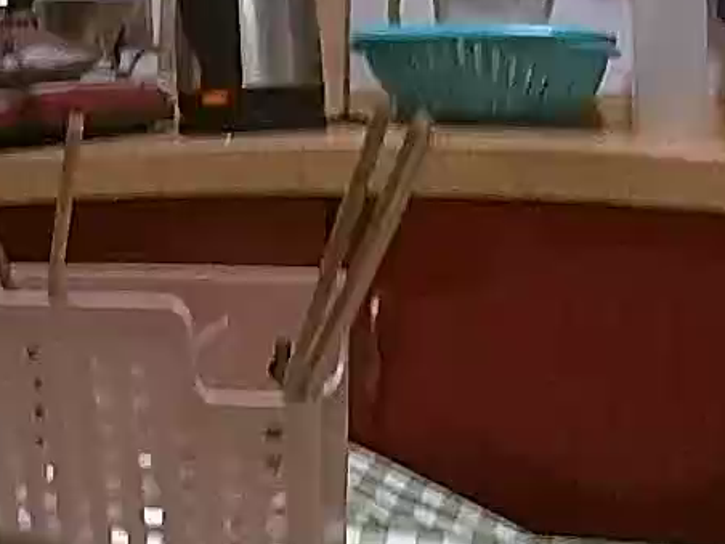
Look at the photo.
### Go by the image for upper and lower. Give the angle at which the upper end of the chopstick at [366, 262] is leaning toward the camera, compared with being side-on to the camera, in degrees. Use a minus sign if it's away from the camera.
36

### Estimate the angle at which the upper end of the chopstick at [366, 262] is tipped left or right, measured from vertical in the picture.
right by 24 deg

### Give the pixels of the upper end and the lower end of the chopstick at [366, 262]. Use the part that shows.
[429, 118] and [301, 405]

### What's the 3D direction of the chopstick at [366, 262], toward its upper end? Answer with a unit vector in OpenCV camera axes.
[0.34, -0.74, -0.58]

